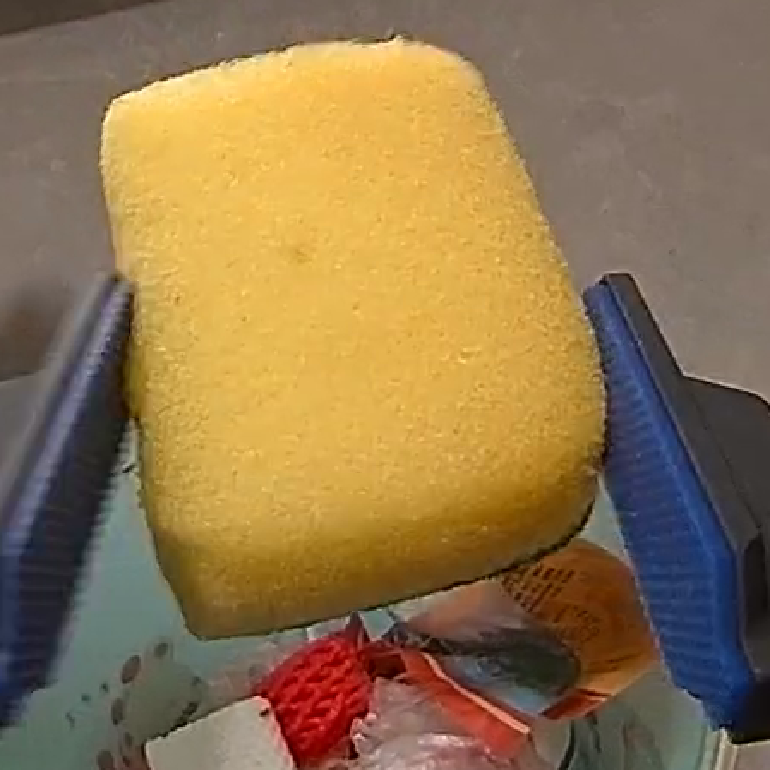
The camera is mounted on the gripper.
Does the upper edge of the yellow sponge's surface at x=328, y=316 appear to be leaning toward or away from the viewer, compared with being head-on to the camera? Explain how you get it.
Normal (right, down, forward): [-0.08, -0.37, -0.92]
Result: Away from the viewer
